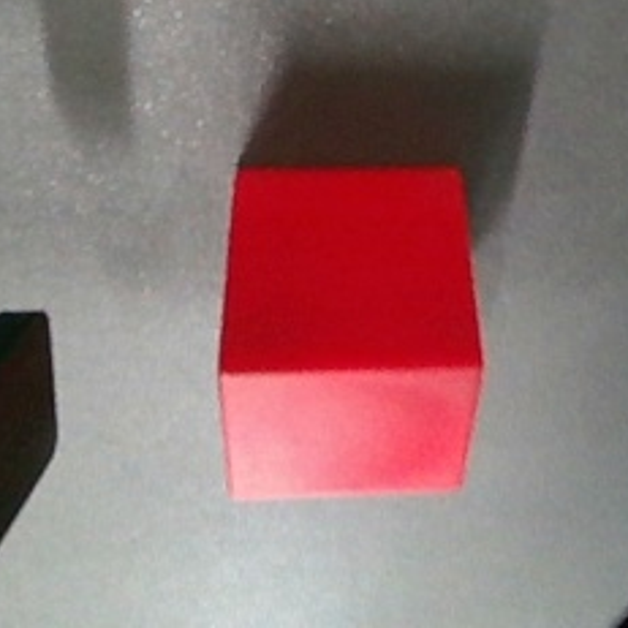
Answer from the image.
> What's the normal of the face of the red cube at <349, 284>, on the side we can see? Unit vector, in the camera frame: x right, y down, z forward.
[0.01, -0.59, -0.81]
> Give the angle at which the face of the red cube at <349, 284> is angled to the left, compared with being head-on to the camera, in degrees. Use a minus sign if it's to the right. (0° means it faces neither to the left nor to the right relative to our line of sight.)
-2
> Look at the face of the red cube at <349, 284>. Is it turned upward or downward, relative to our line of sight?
up
